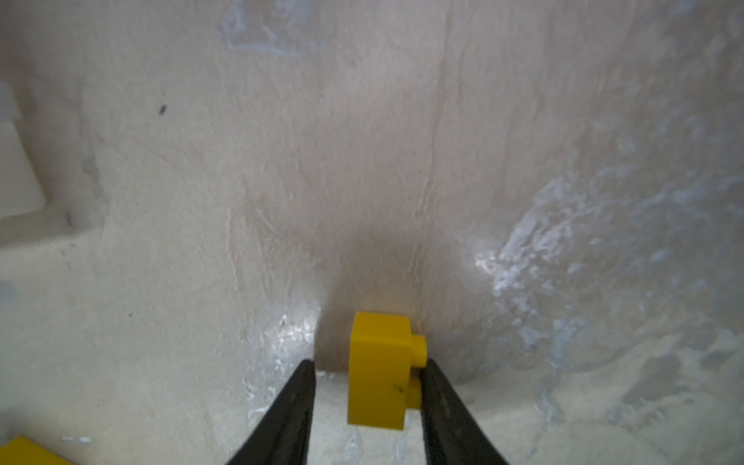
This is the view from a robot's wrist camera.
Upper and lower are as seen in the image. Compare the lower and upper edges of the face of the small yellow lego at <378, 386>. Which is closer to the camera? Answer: The upper edge.
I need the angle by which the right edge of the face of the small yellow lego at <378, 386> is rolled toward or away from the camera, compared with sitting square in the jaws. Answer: 5 degrees toward the camera.
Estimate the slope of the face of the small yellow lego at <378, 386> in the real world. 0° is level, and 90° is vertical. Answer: 4 degrees.
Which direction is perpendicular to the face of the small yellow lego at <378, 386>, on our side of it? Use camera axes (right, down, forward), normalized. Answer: x=-0.06, y=0.17, z=-0.98
